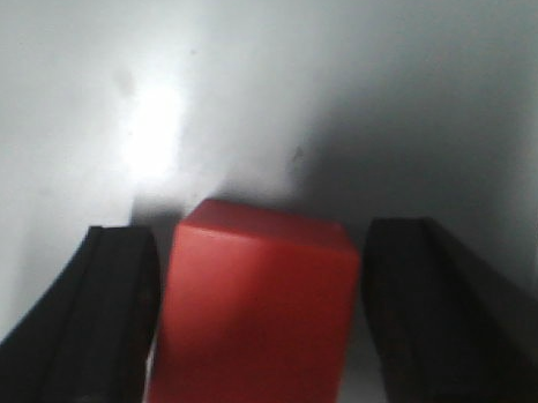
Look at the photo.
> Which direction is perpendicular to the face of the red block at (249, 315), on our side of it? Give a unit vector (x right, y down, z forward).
x=0.03, y=0.09, z=-1.00
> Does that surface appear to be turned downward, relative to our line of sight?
yes
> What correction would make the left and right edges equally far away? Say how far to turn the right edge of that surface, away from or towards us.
0°
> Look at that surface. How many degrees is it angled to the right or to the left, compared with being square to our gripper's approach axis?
to the left by 1°
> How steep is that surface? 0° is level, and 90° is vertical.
6°
